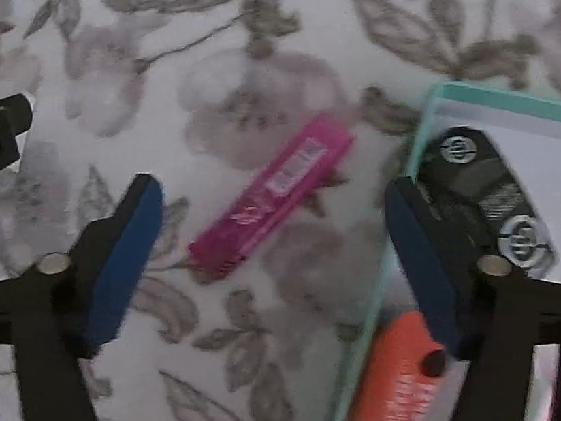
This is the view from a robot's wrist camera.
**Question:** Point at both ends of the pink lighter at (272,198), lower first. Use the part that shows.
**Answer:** (203,271) and (339,122)

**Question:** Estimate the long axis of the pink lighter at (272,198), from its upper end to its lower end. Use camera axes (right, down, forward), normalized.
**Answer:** [-0.66, 0.75, 0.02]

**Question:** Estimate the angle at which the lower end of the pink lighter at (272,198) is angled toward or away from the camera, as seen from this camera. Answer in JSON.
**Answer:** {"direction": "away", "degrees": 1}

